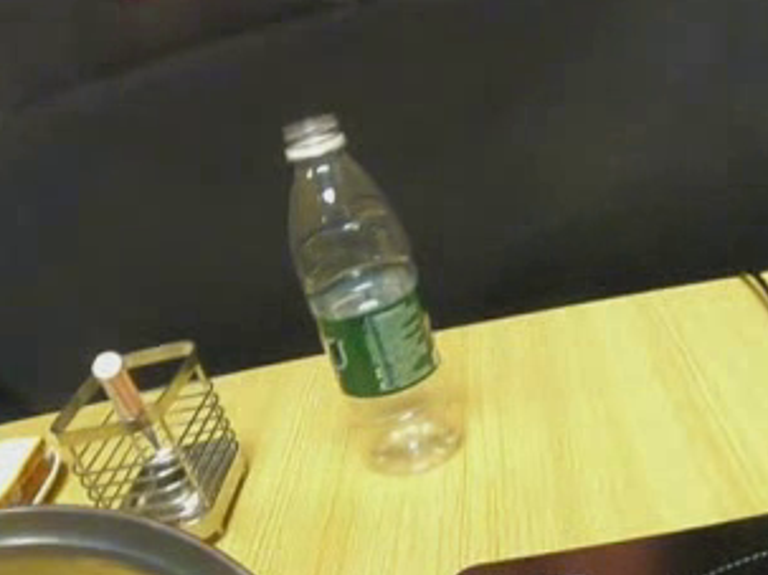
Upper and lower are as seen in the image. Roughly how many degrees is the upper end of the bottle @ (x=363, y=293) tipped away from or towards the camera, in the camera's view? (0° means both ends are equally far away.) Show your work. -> Ends: upper (x=313, y=116); lower (x=415, y=470)
Axis, lower to upper (right, down, forward): [-0.24, -0.96, -0.17]
Result: Towards by 11°
